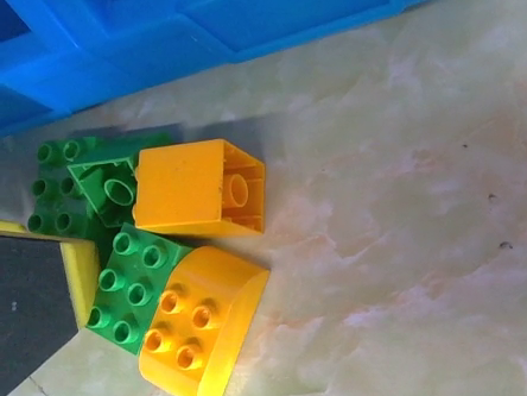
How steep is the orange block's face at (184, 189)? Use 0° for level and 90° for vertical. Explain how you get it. Normal (right, down, forward): x=-0.49, y=-0.22, z=-0.84
Up: x=-0.49, y=-0.23, z=-0.84
Result: 0 degrees
